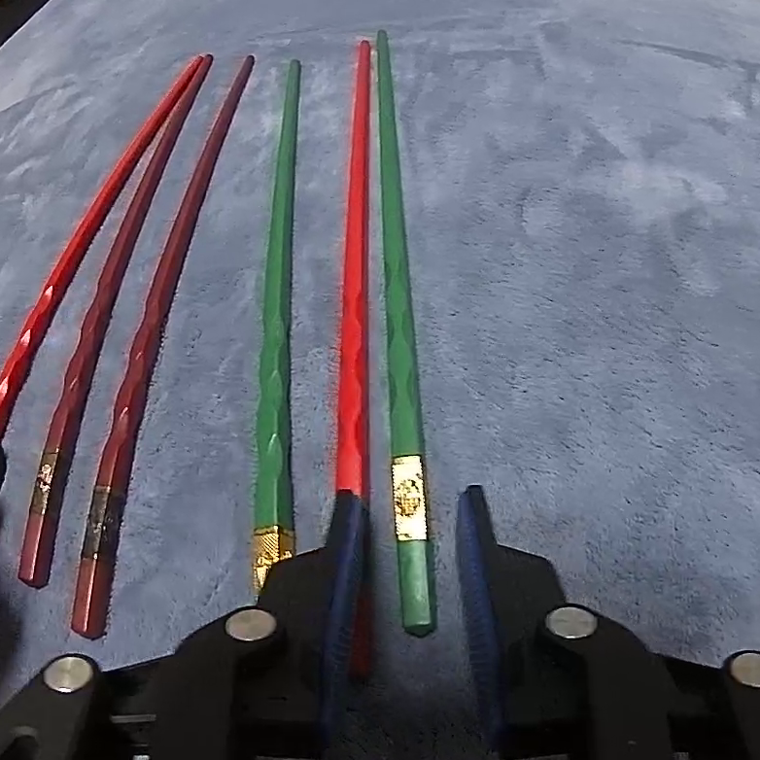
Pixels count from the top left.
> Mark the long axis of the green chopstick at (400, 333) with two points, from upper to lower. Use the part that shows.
(382, 31) and (419, 636)
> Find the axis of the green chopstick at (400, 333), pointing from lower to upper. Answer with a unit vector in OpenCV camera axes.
[-0.03, -0.86, 0.51]
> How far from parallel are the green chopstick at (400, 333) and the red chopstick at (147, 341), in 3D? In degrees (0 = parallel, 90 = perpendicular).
5°.
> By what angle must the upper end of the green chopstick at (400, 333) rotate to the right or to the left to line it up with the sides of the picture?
Turn it 3° to the right.
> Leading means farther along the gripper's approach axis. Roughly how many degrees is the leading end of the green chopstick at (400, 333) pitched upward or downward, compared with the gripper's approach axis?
43° upward.
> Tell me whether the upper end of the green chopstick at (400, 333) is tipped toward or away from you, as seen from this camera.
Away from me.
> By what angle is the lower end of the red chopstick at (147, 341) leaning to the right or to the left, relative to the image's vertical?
16° to the left.
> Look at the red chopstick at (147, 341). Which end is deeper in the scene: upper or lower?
The upper end.
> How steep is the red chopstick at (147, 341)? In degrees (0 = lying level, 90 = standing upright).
1°.
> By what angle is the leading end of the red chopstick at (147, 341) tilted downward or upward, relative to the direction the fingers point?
44° upward.
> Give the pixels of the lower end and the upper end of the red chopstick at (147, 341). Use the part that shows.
(86, 637) and (251, 56)
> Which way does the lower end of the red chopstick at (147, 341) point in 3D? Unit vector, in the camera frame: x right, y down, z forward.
[-0.05, 0.87, -0.49]
